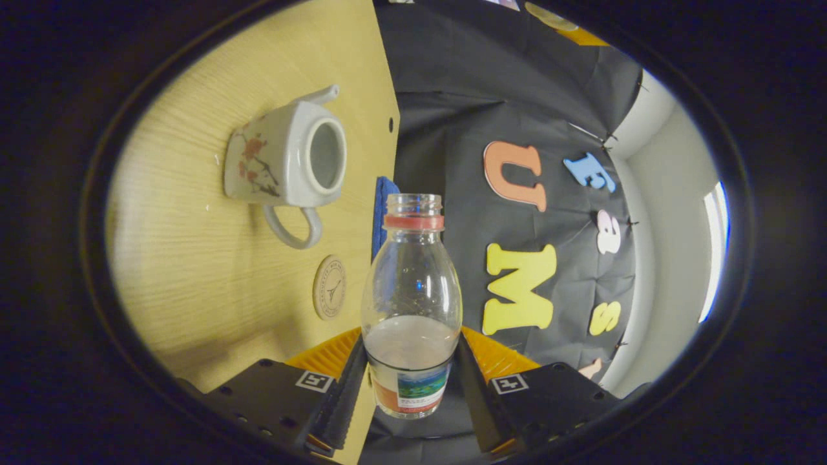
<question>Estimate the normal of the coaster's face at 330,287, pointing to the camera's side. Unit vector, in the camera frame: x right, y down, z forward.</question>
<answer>x=1.00, y=0.00, z=-0.09</answer>
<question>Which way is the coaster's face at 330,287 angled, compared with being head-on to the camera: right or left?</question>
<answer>Right</answer>
